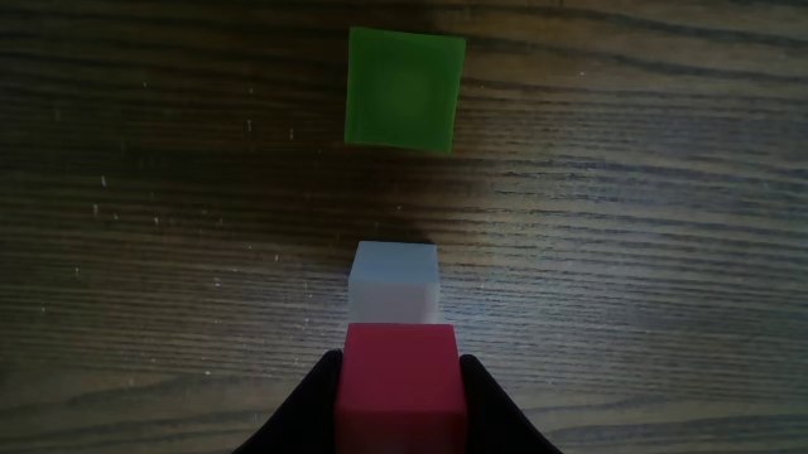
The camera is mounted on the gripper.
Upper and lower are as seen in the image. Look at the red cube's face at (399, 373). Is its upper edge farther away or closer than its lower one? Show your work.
Normal (right, down, forward): x=0.03, y=-0.86, z=-0.50
Result: farther away
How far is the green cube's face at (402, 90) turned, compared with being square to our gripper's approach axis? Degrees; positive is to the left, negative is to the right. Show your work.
Normal (right, down, forward): x=0.00, y=0.37, z=-0.93
Fingers: x=0.04, y=-0.45, z=0.89
Result: -2
